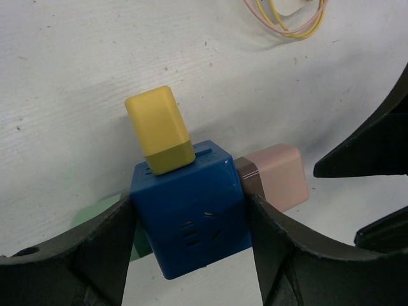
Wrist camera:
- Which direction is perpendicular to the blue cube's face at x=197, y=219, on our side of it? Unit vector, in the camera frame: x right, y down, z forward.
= (0.19, 0.22, -0.96)
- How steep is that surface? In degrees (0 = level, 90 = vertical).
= 13°
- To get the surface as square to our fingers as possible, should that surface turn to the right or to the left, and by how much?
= turn it to the left by 14°
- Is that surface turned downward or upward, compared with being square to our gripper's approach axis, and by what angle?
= upward by 35°
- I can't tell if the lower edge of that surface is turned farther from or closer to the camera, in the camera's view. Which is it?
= farther from the camera
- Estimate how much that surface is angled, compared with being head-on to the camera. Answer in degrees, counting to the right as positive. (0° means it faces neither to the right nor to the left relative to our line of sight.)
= 11
